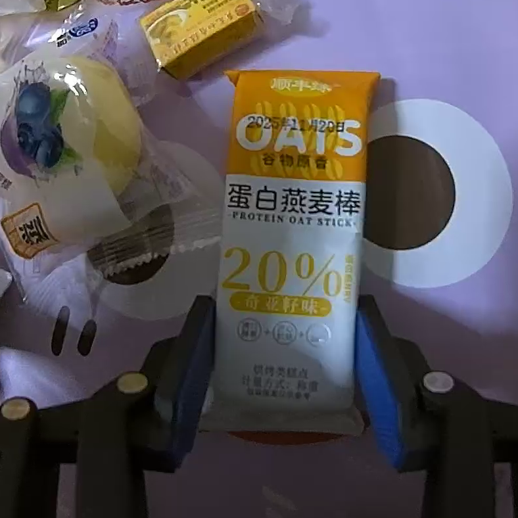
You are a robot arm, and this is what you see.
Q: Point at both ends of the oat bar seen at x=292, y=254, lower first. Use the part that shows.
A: x=276, y=441 and x=306, y=65
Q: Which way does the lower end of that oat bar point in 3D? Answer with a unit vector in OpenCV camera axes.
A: [-0.09, 1.00, -0.01]
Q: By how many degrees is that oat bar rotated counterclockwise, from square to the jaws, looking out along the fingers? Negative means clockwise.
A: -5
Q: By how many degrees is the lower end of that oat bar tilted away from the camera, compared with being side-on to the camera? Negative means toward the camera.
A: -2
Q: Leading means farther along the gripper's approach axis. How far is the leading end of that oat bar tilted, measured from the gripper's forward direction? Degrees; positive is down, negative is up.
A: -66
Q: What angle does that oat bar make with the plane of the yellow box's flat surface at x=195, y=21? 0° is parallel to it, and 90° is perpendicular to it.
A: 6 degrees
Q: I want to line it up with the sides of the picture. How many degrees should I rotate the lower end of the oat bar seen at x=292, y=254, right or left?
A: Turn it right by 5 degrees
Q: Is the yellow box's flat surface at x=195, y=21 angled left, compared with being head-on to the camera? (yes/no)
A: Yes
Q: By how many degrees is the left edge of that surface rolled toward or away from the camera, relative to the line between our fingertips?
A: Away from the camera by 7 degrees
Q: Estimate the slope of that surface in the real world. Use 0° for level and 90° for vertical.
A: 6 degrees
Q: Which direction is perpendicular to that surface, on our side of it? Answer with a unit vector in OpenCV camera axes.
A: [-0.19, 0.08, -0.98]
